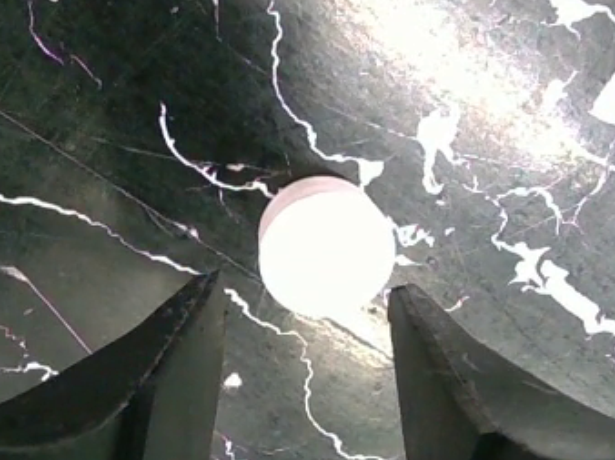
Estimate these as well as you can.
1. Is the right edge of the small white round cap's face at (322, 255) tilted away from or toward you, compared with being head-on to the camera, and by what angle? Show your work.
Normal (right, down, forward): [0.17, 0.37, -0.91]
Result: 12 degrees away
